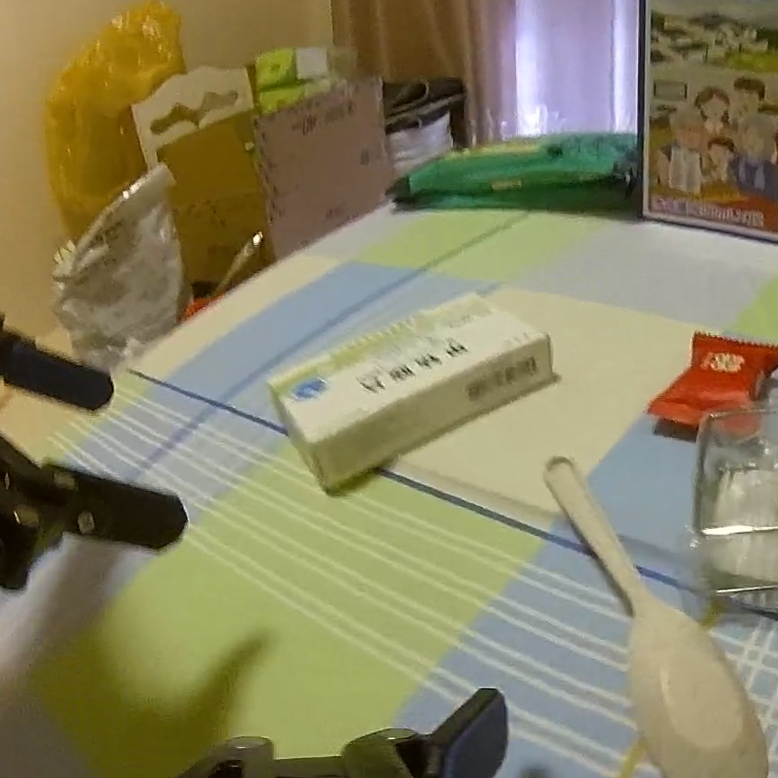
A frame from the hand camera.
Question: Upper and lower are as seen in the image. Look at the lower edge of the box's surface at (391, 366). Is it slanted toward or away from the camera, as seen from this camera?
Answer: Toward.

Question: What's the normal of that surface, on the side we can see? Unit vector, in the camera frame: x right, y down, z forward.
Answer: (-0.22, -0.82, -0.53)

